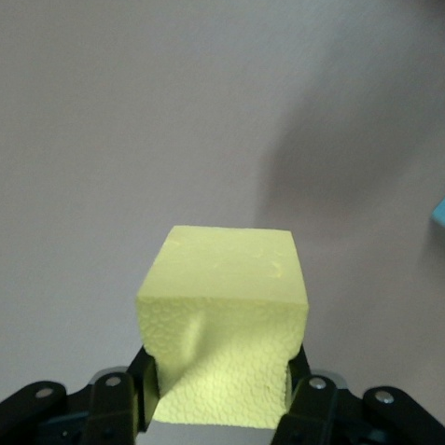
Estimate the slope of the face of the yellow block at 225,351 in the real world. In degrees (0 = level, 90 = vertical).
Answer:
10°
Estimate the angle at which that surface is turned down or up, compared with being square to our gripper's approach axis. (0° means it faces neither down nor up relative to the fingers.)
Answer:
down by 17°
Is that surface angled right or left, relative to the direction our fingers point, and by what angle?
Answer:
left by 2°
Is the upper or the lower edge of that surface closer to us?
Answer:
upper
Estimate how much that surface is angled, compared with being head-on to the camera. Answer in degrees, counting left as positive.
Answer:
6
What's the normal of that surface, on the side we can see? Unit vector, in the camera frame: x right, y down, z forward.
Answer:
x=-0.09, y=0.36, z=-0.93
